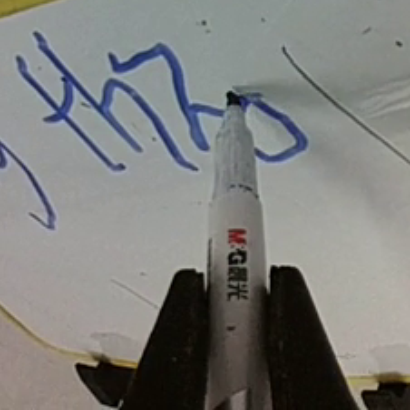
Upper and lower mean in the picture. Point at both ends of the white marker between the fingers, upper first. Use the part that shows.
column 234, row 93 and column 238, row 409
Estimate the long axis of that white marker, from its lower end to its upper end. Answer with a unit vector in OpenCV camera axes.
x=0.04, y=-0.62, z=0.78
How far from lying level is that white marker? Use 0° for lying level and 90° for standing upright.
24°.
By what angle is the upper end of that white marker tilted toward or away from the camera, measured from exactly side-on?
Away from the camera by 51°.
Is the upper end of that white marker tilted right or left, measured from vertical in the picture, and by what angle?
Left by 1°.
